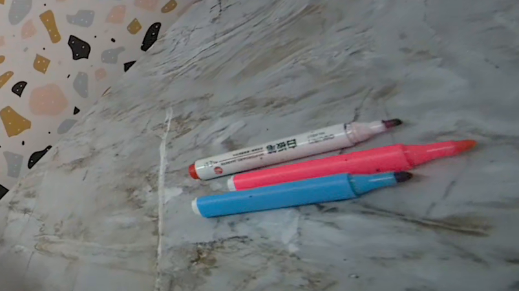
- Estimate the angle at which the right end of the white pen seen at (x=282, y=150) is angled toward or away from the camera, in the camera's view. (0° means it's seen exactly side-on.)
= 18° toward the camera
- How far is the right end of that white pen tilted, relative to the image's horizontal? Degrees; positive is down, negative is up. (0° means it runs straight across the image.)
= -14
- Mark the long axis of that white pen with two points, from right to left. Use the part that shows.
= (x=400, y=122) and (x=189, y=173)
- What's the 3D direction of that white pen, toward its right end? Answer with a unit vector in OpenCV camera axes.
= (0.90, -0.29, -0.32)
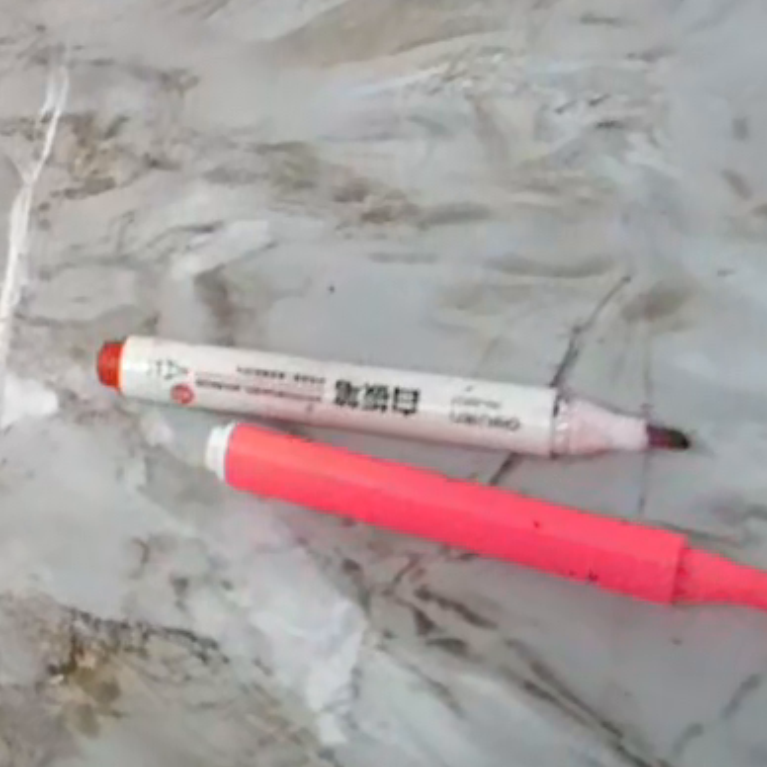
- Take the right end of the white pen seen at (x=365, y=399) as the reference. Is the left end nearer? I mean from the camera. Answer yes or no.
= no
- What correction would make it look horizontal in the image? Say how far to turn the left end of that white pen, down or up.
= turn it 8° down
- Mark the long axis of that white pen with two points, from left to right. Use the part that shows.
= (x=96, y=362) and (x=691, y=444)
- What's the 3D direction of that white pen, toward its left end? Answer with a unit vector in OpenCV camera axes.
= (-0.98, -0.12, 0.13)
